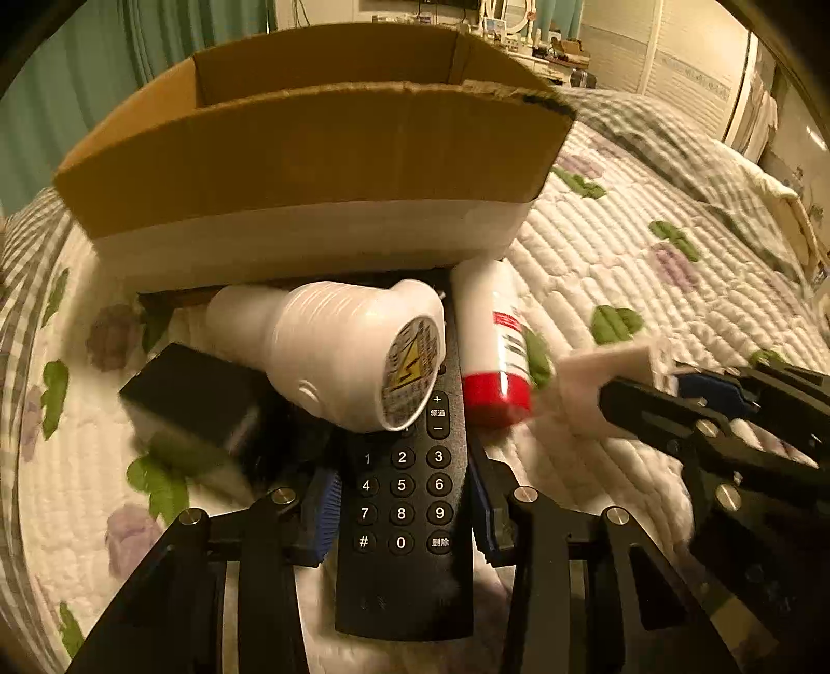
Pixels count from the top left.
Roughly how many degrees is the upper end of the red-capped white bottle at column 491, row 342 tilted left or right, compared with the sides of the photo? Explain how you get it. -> Ends: upper column 479, row 257; lower column 499, row 427
Result: left by 7°
